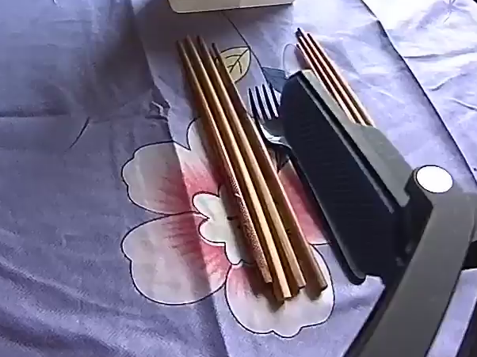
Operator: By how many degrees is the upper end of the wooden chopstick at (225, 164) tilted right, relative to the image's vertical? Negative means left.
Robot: -21
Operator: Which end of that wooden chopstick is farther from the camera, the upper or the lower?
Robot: the upper end
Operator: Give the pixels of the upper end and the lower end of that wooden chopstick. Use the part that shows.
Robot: (177, 42) and (268, 284)
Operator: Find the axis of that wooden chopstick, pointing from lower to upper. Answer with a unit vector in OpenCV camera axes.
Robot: [-0.33, -0.82, 0.46]
